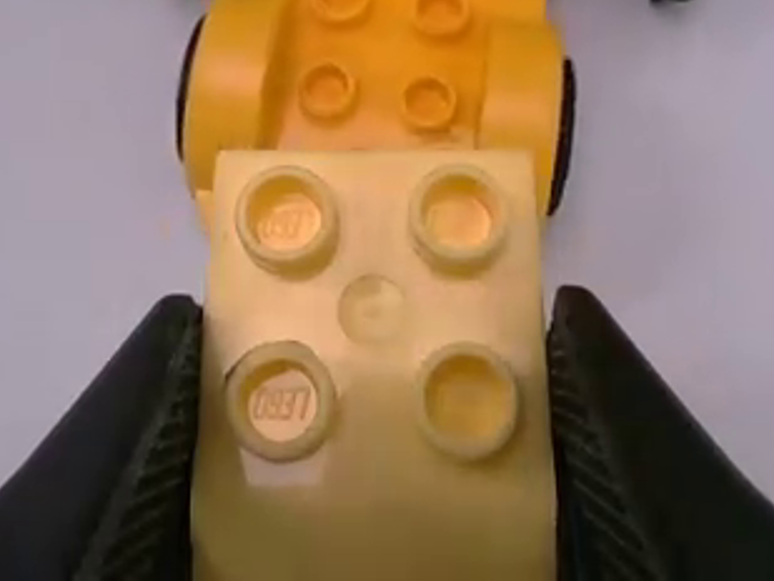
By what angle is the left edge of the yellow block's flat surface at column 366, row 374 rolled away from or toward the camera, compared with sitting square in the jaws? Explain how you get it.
Normal (right, down, forward): x=0.01, y=-0.16, z=-0.99
Line between the fingertips: x=1.00, y=-0.01, z=0.00
Result: Toward by 1 degree.
